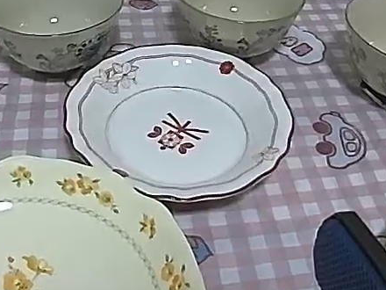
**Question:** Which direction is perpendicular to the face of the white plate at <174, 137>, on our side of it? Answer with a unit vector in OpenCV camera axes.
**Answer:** (0.09, -0.70, -0.71)

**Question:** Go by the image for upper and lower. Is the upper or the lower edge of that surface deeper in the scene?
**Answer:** upper

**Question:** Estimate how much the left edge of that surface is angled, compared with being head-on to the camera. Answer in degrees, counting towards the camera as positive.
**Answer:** 6

